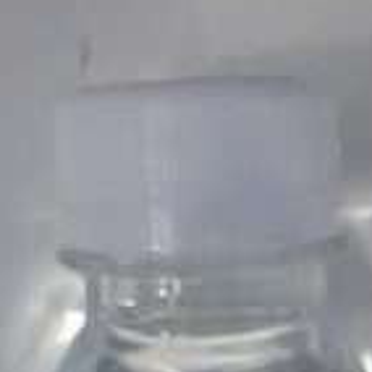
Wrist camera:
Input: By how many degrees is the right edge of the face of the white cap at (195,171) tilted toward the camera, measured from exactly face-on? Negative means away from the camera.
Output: -3
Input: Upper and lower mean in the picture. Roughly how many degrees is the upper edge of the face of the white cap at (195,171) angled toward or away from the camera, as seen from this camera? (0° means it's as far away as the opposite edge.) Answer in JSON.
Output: {"direction": "toward", "degrees": 6}
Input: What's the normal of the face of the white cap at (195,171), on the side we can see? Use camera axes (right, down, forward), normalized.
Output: x=0.04, y=0.12, z=-0.99
